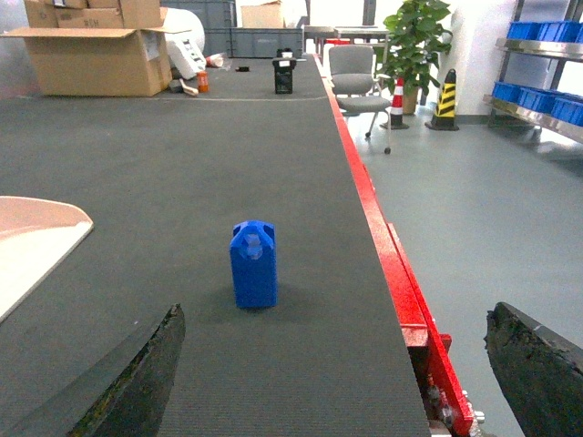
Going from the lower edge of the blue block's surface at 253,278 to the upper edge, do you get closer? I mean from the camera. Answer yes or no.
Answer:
yes
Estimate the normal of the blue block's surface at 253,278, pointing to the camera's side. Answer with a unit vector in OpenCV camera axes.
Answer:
x=0.05, y=0.46, z=-0.88
